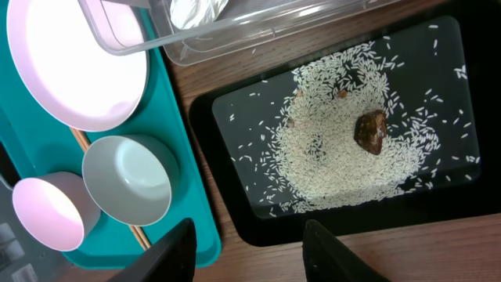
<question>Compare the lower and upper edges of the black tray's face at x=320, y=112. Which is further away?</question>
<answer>lower</answer>
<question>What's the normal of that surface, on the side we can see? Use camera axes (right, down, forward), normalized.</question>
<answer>x=-0.22, y=0.33, z=-0.92</answer>
